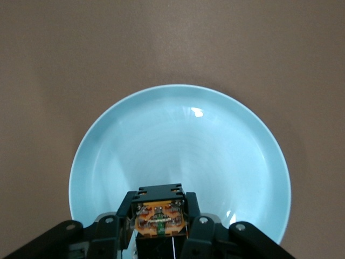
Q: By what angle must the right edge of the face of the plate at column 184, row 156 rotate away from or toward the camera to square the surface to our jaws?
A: Turn it away from the camera by 2°.
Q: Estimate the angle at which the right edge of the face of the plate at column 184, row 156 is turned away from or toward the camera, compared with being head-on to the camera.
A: 0°.
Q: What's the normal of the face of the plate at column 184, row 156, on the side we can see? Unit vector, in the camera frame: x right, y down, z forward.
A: (-0.05, 0.05, -1.00)
